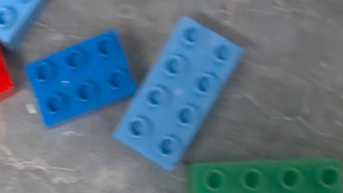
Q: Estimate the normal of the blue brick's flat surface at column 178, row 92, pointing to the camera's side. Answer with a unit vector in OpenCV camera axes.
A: x=0.17, y=-0.18, z=-0.97
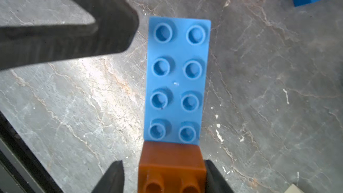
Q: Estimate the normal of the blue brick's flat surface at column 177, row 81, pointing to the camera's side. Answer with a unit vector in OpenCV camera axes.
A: x=0.01, y=0.31, z=-0.95
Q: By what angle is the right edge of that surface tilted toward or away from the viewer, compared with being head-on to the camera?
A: Away from the viewer by 3 deg
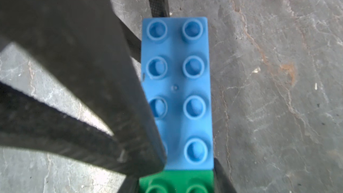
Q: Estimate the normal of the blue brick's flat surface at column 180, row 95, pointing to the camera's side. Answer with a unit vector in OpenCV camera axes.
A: x=-0.06, y=-0.05, z=-1.00
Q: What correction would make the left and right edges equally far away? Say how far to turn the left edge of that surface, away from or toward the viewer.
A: 0 deg
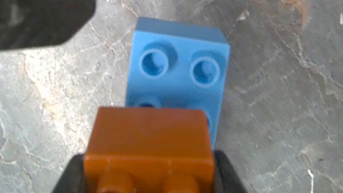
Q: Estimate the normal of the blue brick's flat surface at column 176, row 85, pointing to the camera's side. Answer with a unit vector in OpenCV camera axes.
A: x=0.07, y=0.35, z=-0.93
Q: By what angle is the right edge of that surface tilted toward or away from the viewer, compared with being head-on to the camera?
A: Away from the viewer by 5 deg
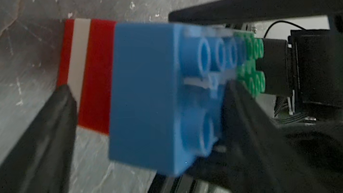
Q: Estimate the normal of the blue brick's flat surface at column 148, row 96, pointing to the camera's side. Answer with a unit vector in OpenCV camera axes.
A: x=-0.38, y=0.17, z=-0.91
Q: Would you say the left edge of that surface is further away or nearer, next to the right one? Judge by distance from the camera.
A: Further away
